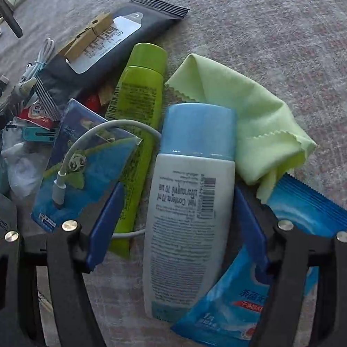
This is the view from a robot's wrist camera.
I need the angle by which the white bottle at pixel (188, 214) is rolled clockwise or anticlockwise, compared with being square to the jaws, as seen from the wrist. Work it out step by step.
Ends: upper (204, 103); lower (168, 322)
Axis, lower to upper (right, down, forward): (0.16, -0.99, 0.00)
Fingers: (0.01, -0.46, 0.89)
Result: Clockwise by 10°.
